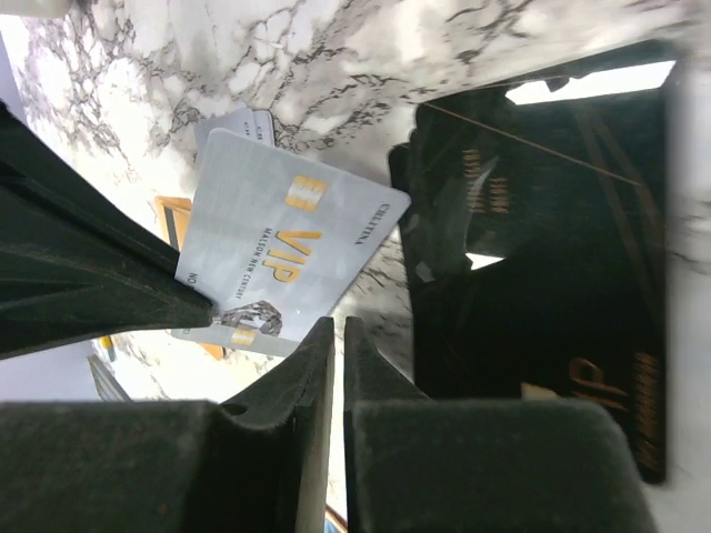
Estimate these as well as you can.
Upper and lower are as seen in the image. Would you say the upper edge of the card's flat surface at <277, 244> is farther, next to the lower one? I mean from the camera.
no
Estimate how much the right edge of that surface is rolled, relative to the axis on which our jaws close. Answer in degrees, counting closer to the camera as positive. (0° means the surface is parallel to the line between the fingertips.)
0
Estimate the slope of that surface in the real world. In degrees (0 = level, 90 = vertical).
54°
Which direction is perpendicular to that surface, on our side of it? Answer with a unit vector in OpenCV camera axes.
[0.00, 0.75, -0.66]
